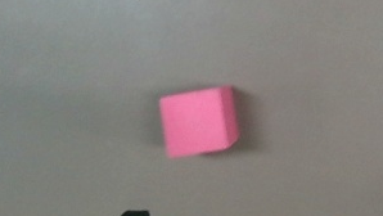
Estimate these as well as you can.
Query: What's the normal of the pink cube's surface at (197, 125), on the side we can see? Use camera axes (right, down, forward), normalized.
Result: (-0.27, 0.09, -0.96)
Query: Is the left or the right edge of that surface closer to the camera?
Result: The right edge.
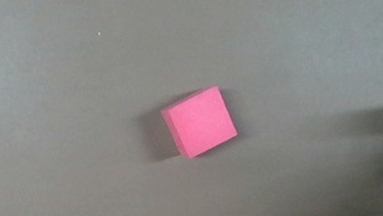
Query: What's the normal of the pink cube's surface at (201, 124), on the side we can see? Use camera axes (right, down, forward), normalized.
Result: (0.17, -0.01, -0.99)
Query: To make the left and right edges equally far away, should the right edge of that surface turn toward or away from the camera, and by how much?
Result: Turn it 11° toward the camera.
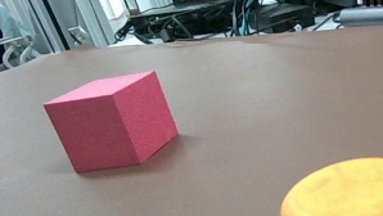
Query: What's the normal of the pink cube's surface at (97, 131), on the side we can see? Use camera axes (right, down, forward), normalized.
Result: (-0.44, 0.35, -0.82)
